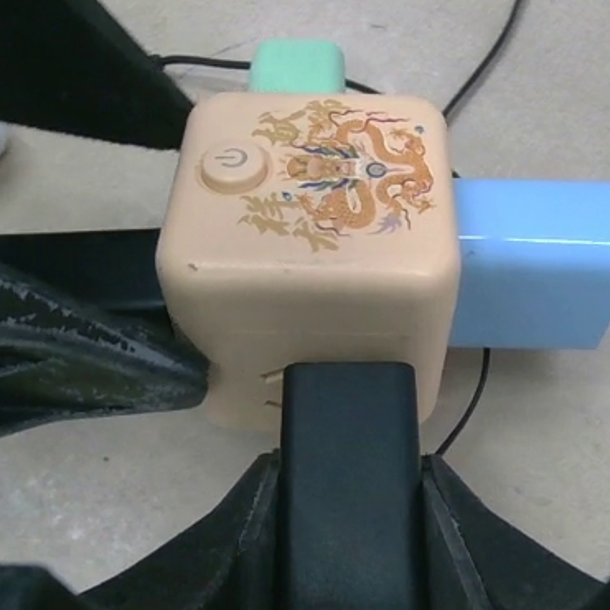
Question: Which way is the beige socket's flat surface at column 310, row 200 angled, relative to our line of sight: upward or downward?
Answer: Up

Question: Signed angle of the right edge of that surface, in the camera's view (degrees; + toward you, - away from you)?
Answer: 3

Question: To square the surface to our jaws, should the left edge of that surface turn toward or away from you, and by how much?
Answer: Turn it away from me by 1°

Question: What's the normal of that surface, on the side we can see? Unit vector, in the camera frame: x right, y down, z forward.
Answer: x=-0.04, y=-0.60, z=-0.80

